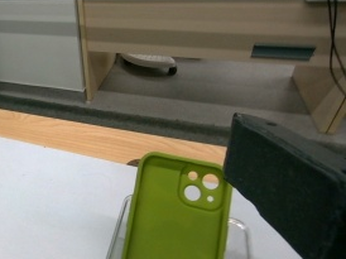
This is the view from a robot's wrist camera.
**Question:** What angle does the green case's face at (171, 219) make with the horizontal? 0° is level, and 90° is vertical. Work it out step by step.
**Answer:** Normal (right, down, forward): [0.09, -0.23, -0.97]
Up: [0.11, -0.80, -0.60]
Result: 40 degrees

